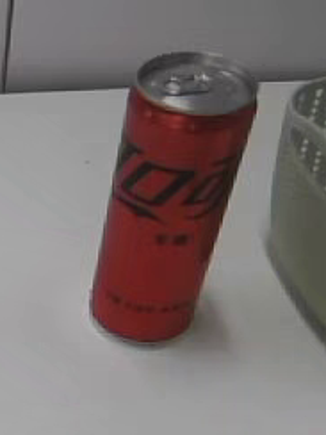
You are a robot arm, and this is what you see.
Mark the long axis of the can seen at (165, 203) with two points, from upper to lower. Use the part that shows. (199, 53) and (134, 341)
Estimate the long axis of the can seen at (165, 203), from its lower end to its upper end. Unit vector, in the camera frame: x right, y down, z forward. x=0.16, y=-0.91, z=-0.37
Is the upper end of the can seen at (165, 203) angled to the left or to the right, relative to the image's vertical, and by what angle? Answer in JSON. {"direction": "right", "degrees": 13}
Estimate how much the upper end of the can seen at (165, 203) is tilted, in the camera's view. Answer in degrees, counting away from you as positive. -21
